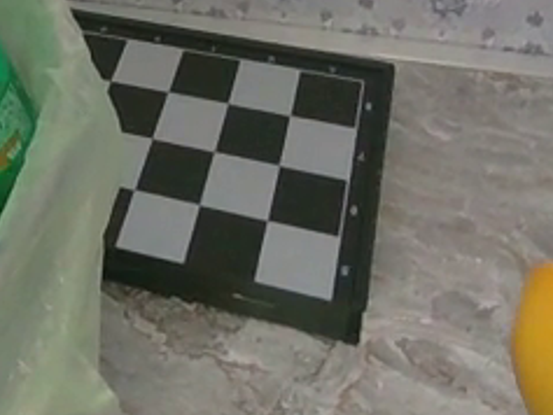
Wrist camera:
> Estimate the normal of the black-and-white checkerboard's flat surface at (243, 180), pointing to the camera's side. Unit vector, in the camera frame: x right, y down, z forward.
(0.06, -0.55, -0.83)
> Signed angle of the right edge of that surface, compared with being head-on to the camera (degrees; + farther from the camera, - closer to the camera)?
2
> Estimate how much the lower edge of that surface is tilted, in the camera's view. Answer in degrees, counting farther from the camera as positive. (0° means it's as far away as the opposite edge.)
-35
